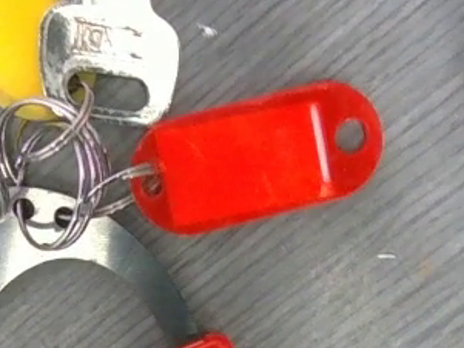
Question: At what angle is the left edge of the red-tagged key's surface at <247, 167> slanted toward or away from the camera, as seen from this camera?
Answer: 2 deg toward the camera

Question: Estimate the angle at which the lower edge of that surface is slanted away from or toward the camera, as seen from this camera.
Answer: 4 deg away from the camera

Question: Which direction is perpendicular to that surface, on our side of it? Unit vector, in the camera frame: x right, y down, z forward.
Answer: x=0.02, y=0.09, z=-1.00

